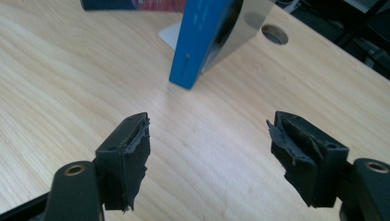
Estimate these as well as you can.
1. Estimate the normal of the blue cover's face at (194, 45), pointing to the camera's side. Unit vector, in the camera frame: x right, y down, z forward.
(-0.30, 0.77, -0.56)
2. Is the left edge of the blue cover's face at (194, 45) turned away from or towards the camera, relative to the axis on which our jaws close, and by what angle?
17° away from the camera
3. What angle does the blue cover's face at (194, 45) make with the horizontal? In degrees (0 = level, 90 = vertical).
88°
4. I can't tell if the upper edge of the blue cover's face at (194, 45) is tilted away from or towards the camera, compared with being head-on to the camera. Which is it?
Towards the camera
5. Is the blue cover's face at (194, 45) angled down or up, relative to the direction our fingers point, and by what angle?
37° down
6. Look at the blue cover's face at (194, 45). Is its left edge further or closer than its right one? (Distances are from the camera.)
Further
